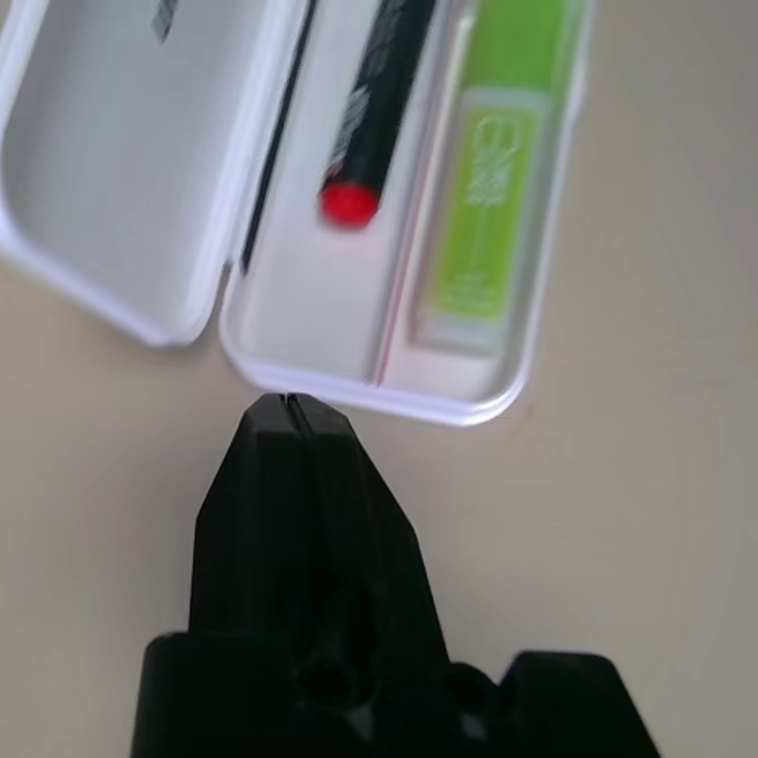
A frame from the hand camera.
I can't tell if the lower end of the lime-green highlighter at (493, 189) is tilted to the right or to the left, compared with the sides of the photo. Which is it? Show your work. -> Ends: lower (460, 350); upper (532, 0)
Result: left
